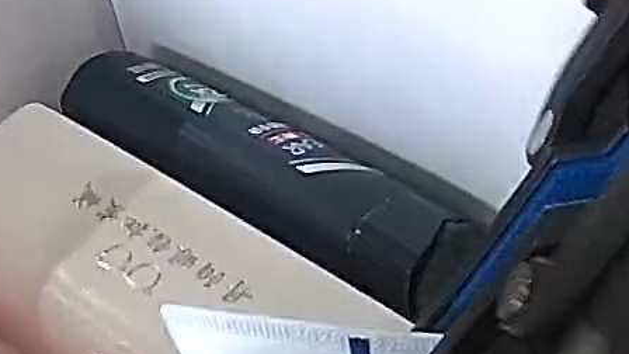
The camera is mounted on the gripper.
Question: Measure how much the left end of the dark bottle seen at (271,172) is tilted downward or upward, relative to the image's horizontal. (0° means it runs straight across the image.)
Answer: Up by 29 degrees

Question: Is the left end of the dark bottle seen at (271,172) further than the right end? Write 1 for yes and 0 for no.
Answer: 1

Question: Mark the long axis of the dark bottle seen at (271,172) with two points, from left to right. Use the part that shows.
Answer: (77,67) and (461,282)

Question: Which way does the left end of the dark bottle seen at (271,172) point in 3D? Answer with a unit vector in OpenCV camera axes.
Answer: x=-0.76, y=-0.42, z=0.50

